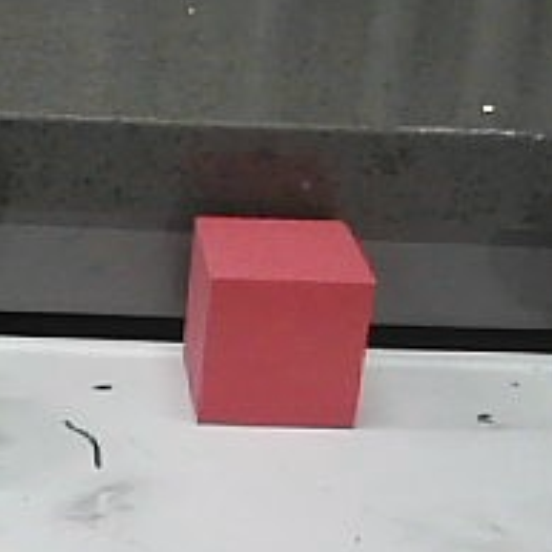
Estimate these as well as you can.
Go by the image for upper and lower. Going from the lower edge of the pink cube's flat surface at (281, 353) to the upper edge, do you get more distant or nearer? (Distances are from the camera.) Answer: nearer
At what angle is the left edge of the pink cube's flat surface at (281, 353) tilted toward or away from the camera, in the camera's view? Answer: 8° toward
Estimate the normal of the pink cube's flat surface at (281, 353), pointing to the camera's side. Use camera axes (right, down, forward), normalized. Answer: x=0.12, y=0.40, z=-0.91
